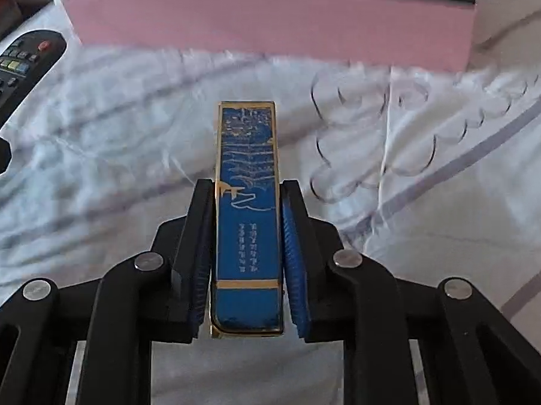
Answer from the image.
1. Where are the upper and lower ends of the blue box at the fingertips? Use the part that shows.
x=245, y=101 and x=250, y=335
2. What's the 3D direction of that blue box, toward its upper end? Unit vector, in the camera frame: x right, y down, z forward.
x=-0.06, y=-0.87, z=0.49
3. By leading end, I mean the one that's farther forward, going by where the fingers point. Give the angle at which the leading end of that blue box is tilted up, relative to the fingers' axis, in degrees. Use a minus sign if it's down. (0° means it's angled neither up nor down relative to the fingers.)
30
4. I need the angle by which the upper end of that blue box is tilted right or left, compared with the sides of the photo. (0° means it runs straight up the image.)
1° left
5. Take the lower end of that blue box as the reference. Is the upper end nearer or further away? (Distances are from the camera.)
further away
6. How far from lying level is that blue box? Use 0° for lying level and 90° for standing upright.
0°
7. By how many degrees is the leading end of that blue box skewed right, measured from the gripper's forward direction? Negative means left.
-1
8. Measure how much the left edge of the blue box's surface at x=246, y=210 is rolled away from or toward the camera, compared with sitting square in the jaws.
2° away from the camera
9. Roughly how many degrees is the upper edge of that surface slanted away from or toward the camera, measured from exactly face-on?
29° away from the camera
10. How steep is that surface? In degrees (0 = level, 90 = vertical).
7°
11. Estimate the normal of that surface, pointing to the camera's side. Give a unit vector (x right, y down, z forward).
x=0.03, y=-0.50, z=-0.87
